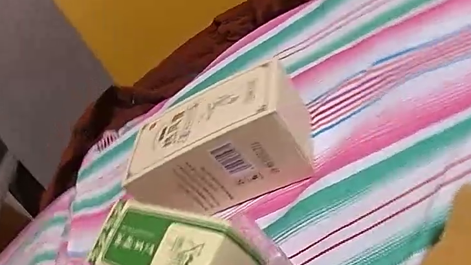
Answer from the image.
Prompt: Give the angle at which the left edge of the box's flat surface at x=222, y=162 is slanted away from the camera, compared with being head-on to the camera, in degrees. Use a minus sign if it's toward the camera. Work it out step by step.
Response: Normal (right, down, forward): [-0.06, 0.63, -0.78]
Result: 6

